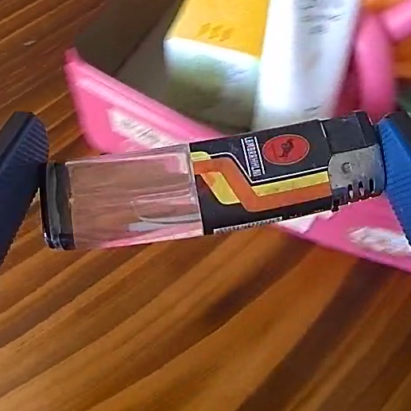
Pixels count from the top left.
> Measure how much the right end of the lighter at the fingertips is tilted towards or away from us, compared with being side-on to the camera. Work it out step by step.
Ends: right 380,151; left 40,209
Axis, left to right (right, down, forward): x=0.99, y=-0.17, z=0.01
Result: 2° away from us
